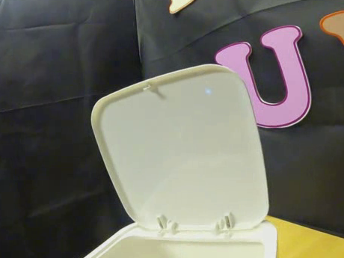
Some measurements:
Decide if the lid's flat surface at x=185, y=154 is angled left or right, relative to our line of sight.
left
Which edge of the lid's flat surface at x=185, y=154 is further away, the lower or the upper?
the lower edge
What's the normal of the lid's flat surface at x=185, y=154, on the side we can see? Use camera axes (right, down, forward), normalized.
[-0.36, 0.16, -0.92]
